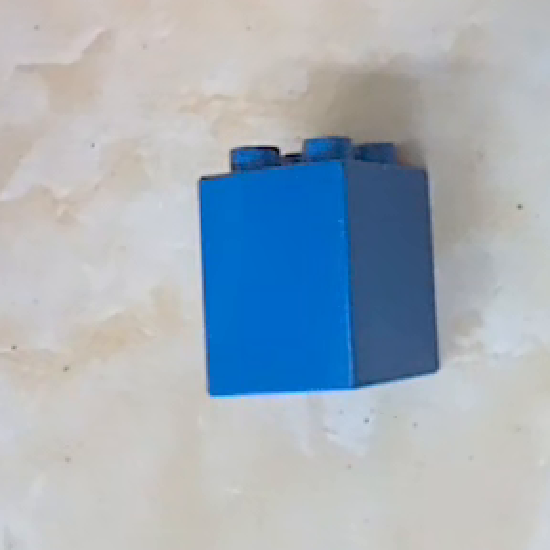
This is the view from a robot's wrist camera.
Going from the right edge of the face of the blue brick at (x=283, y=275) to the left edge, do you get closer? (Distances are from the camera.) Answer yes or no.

no

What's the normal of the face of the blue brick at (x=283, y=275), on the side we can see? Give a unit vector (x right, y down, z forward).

[-0.57, 0.01, -0.82]

